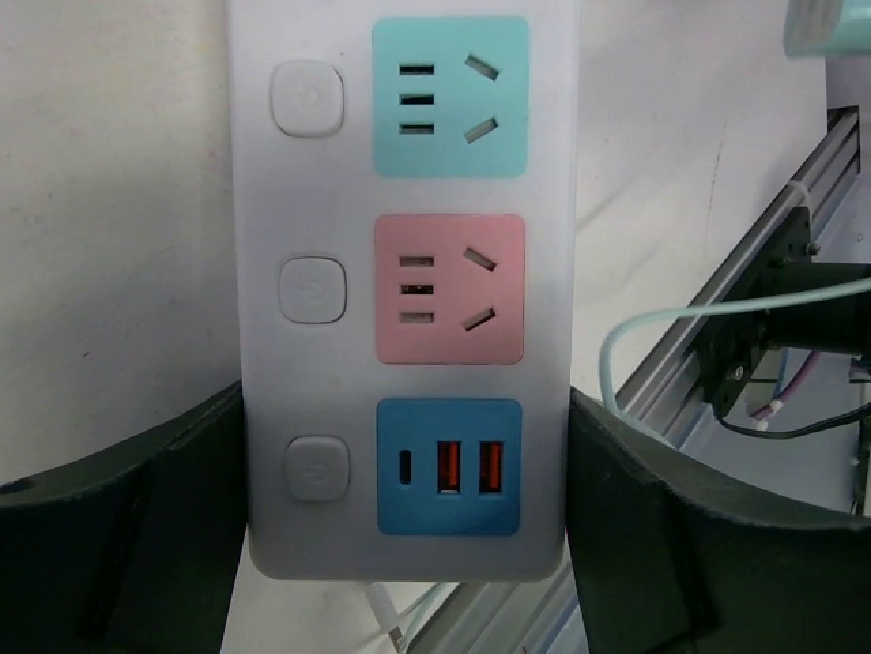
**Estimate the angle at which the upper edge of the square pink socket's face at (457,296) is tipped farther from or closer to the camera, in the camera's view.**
closer by 3°

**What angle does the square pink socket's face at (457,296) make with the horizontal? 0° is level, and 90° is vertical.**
41°

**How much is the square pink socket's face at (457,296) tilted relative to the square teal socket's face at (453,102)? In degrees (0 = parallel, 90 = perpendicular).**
2°

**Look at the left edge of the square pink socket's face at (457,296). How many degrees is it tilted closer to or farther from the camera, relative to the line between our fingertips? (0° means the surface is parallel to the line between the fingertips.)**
0°

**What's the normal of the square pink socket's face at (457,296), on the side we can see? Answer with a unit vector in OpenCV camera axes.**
x=-0.01, y=0.11, z=-0.99

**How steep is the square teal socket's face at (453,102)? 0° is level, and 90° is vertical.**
42°

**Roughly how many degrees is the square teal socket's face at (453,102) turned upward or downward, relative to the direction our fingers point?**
up by 42°

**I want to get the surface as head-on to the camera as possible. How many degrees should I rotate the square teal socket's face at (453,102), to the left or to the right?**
0°

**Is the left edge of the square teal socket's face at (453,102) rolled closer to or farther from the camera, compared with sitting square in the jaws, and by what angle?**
farther by 1°

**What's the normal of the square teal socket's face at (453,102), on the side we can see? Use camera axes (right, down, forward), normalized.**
x=-0.03, y=0.14, z=-0.99

